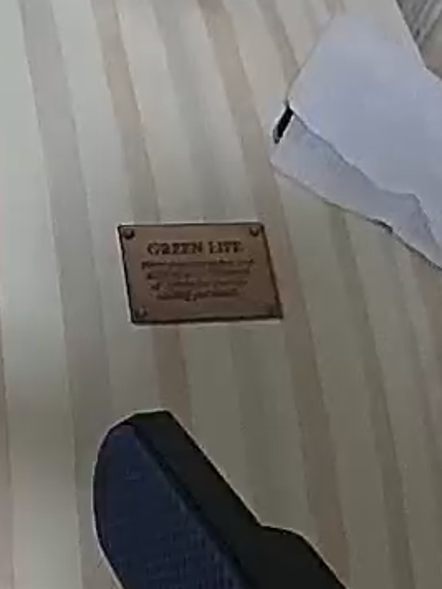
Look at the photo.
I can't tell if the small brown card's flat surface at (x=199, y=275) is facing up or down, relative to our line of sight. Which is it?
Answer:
up
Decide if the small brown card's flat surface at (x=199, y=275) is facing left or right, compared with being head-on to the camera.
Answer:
right
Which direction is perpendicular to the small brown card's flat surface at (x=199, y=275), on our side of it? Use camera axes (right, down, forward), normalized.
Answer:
x=0.34, y=-0.44, z=-0.83
